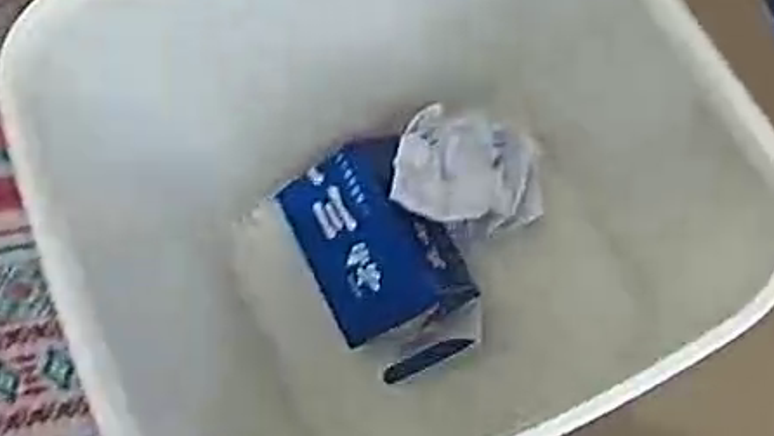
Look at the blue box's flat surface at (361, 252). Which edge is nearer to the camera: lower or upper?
Lower.

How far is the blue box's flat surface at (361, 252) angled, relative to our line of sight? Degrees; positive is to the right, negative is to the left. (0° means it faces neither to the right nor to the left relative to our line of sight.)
-29

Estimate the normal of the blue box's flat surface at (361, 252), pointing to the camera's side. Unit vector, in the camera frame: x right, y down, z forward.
[-0.47, -0.16, -0.87]

